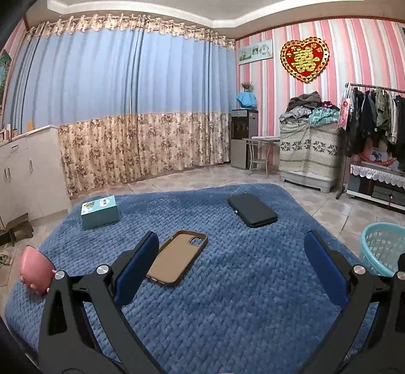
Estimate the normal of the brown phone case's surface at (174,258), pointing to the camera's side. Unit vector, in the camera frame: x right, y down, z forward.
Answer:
x=-0.06, y=-0.95, z=-0.32
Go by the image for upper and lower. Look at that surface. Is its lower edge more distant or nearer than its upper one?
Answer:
Nearer.
